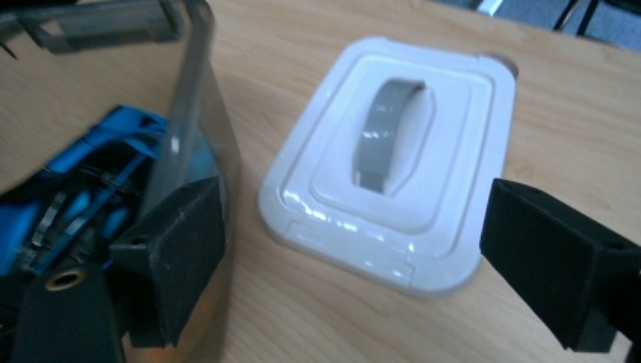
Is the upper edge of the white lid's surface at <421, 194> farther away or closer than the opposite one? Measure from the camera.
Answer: farther away
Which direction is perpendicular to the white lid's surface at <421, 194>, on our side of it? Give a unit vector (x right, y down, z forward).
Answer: x=-0.10, y=-0.53, z=-0.84
